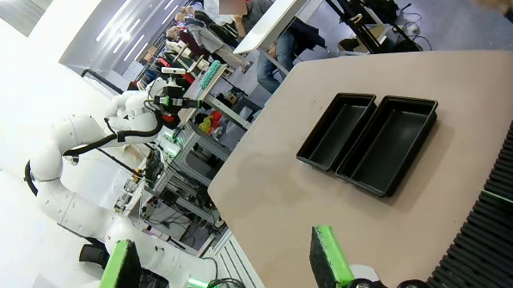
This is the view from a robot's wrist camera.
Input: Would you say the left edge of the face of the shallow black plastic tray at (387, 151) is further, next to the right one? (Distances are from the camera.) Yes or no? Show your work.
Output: Normal (right, down, forward): x=-0.74, y=-0.55, z=-0.39
Result: Yes.
